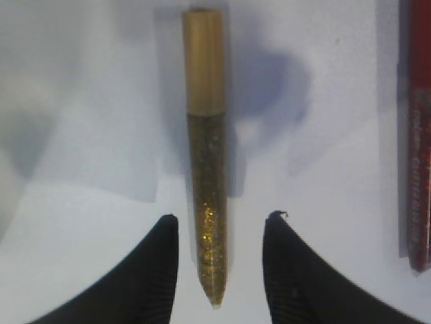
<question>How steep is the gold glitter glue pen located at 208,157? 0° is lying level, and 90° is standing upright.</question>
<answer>4°</answer>
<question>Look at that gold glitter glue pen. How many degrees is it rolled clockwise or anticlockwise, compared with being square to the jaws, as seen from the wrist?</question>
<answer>2° anticlockwise</answer>
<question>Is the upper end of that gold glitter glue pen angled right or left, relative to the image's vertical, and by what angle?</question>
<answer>2° left</answer>
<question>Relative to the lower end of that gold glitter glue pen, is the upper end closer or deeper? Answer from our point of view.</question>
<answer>Closer</answer>
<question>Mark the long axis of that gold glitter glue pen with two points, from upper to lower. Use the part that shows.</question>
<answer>203,9 and 214,308</answer>
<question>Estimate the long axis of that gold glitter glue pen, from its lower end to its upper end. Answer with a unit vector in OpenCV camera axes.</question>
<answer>[-0.03, -0.90, -0.44]</answer>
